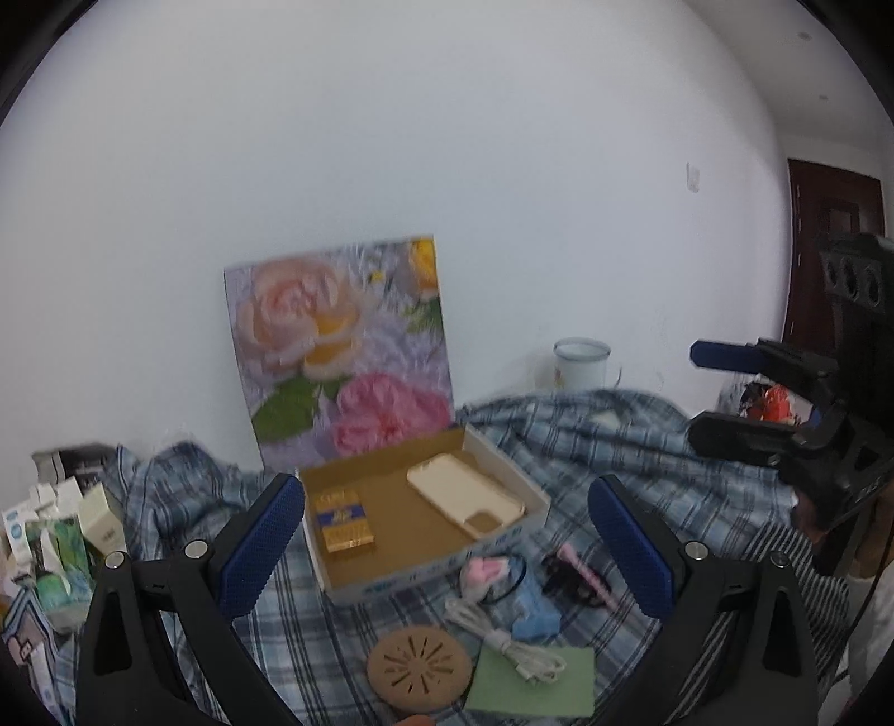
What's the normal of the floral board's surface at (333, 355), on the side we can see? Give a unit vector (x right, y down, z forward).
(0.35, 0.11, -0.93)
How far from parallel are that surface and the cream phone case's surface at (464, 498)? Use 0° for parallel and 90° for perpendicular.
75°
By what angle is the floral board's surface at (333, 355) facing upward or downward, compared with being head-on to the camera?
5° downward
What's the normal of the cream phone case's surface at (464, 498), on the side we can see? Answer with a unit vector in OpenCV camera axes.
(-0.02, -0.92, -0.39)
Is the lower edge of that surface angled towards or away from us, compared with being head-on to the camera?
Towards us
